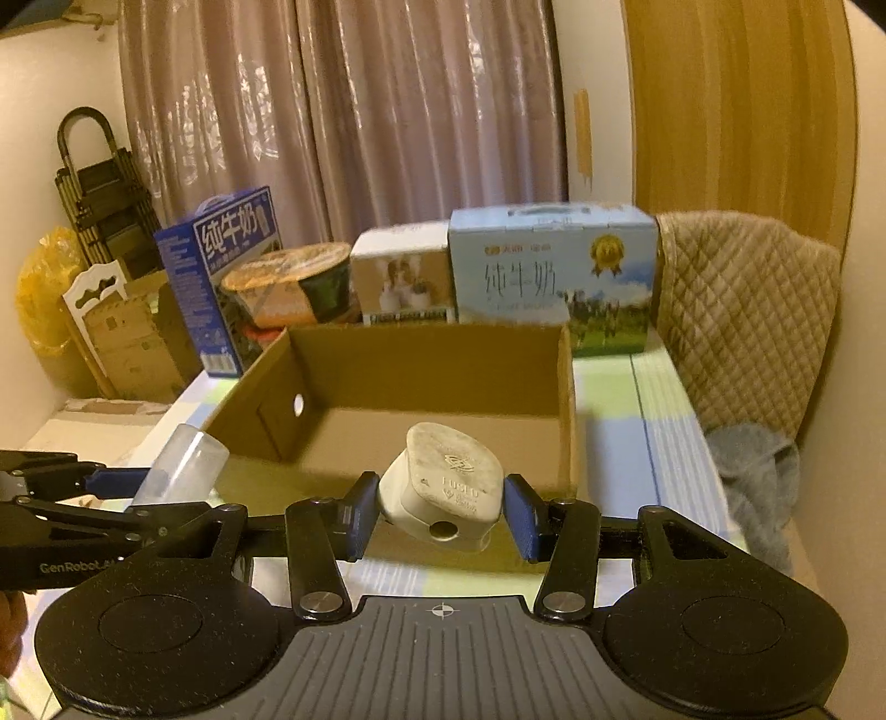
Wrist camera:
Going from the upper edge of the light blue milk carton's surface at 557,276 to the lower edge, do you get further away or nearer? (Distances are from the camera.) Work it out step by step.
Normal (right, down, forward): x=-0.07, y=0.56, z=-0.83
Result: further away
